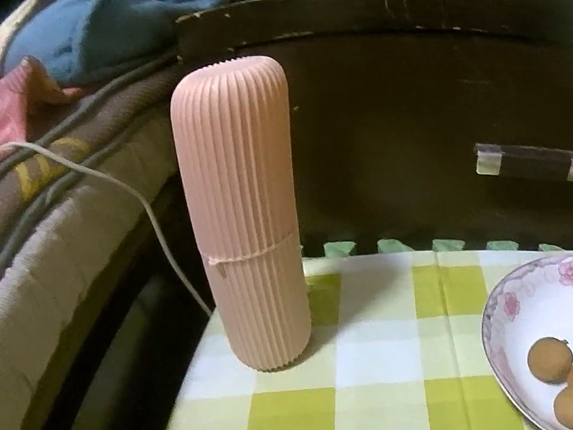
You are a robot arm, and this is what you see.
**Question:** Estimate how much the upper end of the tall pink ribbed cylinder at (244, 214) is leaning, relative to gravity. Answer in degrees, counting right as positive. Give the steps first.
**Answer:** Ends: upper (233, 59); lower (274, 368)
Axis, lower to upper (right, down, forward): (-0.11, -0.88, -0.47)
Up: (-0.14, -0.87, -0.47)
Result: 2

